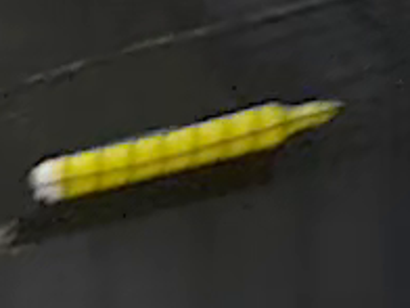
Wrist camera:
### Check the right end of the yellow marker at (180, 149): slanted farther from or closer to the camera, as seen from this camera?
farther

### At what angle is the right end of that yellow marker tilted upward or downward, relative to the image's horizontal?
up by 15°

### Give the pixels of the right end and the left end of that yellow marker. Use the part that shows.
(340, 107) and (30, 188)

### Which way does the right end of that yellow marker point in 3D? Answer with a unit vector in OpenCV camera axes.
[0.88, -0.22, 0.41]

